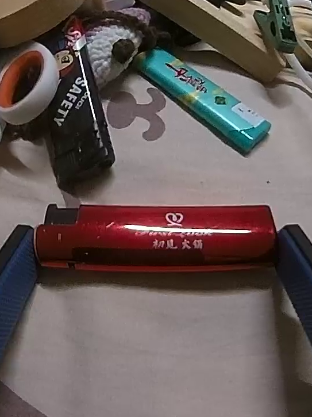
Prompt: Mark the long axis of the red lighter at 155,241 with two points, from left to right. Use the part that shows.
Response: 34,239 and 276,235

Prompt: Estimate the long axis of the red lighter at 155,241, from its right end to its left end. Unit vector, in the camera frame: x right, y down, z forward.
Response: [-1.00, 0.01, -0.07]

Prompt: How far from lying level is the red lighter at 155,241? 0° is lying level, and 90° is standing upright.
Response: 3°.

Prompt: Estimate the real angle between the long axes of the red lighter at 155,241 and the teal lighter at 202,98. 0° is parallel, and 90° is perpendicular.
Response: 52°.

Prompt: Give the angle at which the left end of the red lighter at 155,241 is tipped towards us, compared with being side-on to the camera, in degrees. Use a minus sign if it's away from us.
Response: 4

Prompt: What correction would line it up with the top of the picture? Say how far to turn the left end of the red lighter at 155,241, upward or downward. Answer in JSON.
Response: {"turn": "up", "degrees": 1}

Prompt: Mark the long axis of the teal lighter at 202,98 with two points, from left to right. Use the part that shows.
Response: 144,52 and 259,146

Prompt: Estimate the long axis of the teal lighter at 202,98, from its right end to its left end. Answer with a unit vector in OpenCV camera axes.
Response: [-0.65, -0.70, 0.31]

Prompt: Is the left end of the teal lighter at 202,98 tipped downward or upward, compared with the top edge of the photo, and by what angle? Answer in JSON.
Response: {"direction": "up", "degrees": 39}

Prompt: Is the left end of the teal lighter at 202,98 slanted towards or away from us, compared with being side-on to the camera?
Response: Away.

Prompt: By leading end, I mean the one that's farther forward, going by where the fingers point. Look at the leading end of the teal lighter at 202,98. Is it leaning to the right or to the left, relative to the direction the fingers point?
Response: Left.

